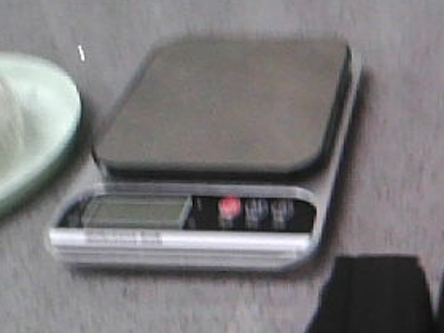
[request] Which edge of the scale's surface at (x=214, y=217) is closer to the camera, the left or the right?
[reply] right
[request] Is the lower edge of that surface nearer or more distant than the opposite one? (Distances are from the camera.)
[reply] nearer
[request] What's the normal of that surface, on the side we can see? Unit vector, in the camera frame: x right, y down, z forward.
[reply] [-0.21, -0.67, -0.71]
